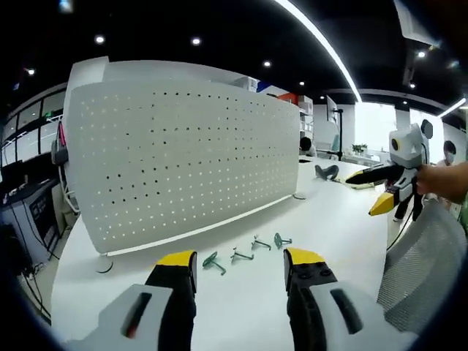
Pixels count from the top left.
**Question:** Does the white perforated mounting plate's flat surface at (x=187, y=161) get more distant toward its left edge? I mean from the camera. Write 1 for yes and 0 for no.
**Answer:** 0

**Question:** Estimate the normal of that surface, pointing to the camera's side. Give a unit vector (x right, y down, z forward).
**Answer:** x=0.59, y=0.19, z=-0.78

